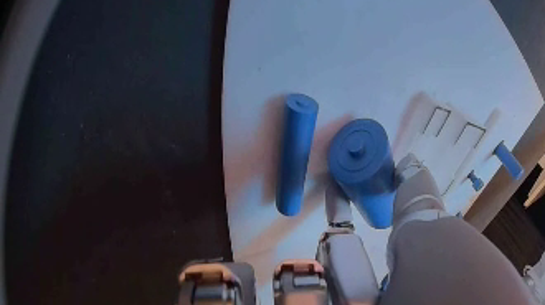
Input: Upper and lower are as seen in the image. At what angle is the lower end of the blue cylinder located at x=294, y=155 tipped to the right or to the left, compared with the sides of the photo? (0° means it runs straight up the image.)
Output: 8° left
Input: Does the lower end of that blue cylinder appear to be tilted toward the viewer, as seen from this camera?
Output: no
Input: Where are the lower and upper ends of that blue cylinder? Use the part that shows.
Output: x=287, y=215 and x=304, y=95
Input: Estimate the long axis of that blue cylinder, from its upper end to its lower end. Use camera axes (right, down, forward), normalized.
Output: [-0.07, 0.82, 0.57]
